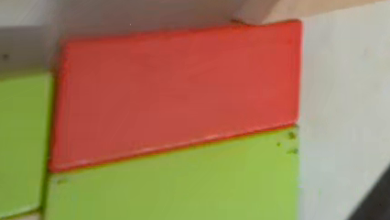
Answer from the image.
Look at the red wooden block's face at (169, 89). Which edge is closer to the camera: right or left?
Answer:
left
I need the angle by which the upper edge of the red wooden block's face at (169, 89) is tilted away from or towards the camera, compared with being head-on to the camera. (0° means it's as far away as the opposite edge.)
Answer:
towards by 7 degrees
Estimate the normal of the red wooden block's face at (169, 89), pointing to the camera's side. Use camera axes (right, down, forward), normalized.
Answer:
(0.22, 0.15, -0.96)
